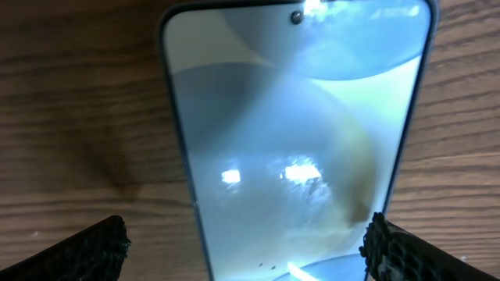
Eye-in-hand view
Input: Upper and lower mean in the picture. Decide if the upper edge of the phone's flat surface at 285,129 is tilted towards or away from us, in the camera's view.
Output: towards
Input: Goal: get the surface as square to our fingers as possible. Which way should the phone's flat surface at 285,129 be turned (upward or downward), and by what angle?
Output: turn it 6 degrees up
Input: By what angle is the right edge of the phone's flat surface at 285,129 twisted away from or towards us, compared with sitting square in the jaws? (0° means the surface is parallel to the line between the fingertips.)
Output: 2 degrees away
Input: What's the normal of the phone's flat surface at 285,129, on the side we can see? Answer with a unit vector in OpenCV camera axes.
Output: [0.03, 0.52, -0.85]
